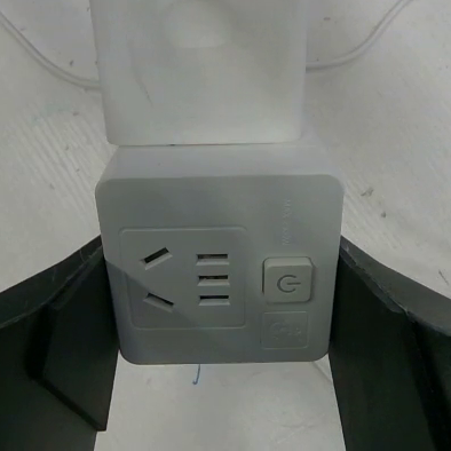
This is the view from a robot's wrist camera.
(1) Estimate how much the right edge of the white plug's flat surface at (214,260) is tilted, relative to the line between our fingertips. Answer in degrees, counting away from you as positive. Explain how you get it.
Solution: Normal (right, down, forward): [0.00, 0.46, -0.89]
Line between the fingertips: [1.00, 0.00, -0.01]
Result: 0
